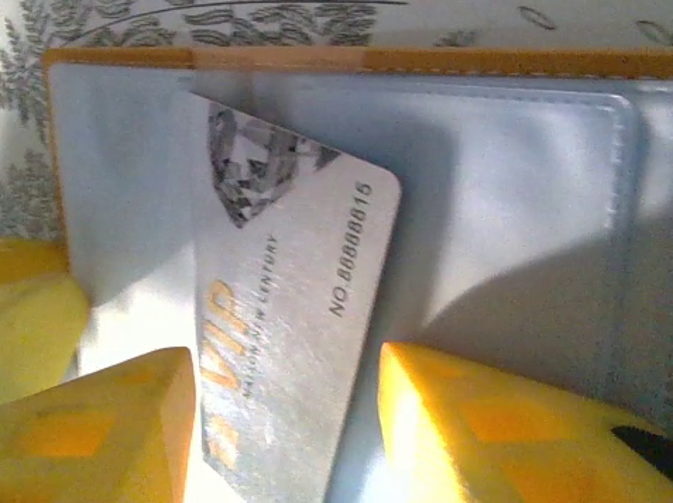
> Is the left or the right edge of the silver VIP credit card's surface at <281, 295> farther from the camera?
left
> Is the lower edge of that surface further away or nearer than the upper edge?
further away
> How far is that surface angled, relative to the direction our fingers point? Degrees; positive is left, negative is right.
41
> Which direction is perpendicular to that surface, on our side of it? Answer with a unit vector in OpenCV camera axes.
x=-0.57, y=0.27, z=-0.78
